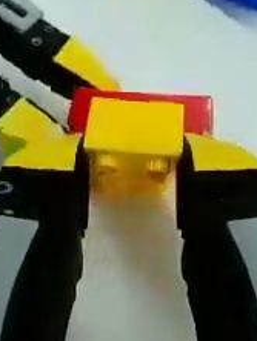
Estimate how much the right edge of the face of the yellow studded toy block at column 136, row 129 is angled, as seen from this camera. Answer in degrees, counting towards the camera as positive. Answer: -2
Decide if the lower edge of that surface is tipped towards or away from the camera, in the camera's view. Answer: towards the camera
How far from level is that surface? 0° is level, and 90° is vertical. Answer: 17 degrees
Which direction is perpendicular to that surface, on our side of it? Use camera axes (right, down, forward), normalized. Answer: [0.02, -0.32, -0.95]
